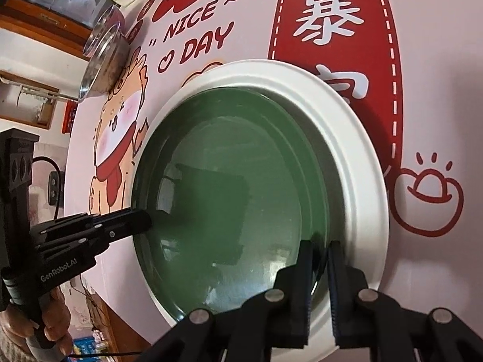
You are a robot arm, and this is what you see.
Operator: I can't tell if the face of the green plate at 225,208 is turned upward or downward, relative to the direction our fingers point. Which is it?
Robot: Up.
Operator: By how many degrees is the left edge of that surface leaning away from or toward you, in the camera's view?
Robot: 40° away.
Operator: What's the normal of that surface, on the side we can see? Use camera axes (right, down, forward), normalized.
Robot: (-0.59, -0.09, -0.80)
